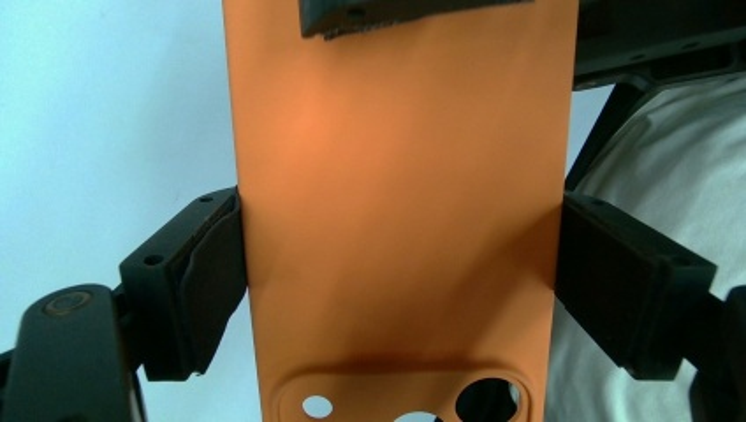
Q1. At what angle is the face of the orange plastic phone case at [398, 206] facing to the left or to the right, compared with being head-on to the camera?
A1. 5° right.

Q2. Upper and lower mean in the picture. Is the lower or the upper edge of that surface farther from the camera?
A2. Lower.

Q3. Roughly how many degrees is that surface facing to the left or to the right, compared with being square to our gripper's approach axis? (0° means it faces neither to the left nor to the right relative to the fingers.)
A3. 1° right.

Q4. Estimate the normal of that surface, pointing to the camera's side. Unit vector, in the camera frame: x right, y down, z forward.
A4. (0.01, 0.20, -0.98)

